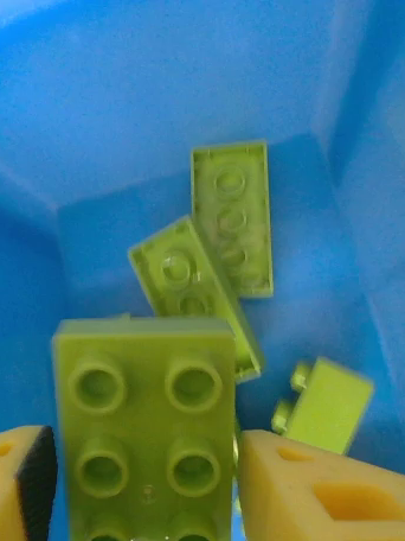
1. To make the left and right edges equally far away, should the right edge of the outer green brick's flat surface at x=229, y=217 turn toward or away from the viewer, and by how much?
Turn it away from the viewer by 4°.
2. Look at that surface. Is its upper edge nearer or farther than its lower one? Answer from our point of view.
Farther.
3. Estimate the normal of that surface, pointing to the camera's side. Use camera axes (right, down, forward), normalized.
[-0.12, -0.19, -0.97]
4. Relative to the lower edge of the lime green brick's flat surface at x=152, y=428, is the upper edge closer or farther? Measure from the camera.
Closer.
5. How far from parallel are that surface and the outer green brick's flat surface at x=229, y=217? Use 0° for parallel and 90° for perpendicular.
22°.
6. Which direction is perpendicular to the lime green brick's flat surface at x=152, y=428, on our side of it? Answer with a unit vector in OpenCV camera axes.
[0.09, 0.13, -0.99]
